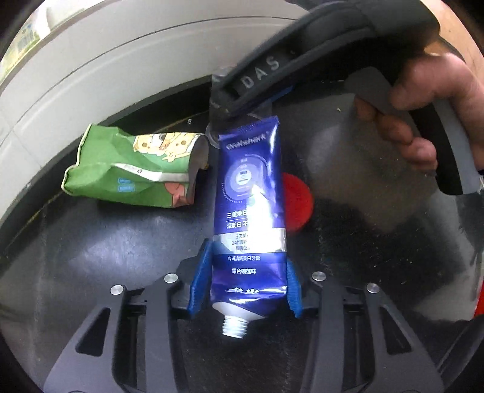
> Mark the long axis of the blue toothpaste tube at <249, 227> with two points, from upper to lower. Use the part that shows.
<249, 115> and <246, 337>
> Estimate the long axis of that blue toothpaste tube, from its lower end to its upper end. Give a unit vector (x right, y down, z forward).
[0.02, -0.93, 0.37]
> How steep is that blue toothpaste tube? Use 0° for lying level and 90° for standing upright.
9°
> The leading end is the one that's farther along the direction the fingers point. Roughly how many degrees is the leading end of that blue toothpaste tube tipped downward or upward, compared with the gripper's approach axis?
Up by 53°
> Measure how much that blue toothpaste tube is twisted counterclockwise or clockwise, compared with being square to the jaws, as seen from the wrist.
CW by 1°
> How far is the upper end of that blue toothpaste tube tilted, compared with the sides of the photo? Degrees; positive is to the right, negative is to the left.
1
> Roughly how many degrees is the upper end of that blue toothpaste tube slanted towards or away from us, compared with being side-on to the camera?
Away by 18°
